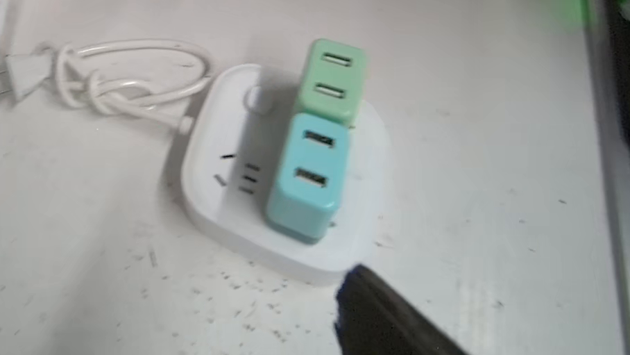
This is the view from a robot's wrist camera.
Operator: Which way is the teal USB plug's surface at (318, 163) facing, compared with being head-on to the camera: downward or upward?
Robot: Up
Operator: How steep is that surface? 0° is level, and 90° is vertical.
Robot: 2°
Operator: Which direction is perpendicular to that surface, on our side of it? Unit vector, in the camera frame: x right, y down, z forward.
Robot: [0.19, -0.36, -0.91]
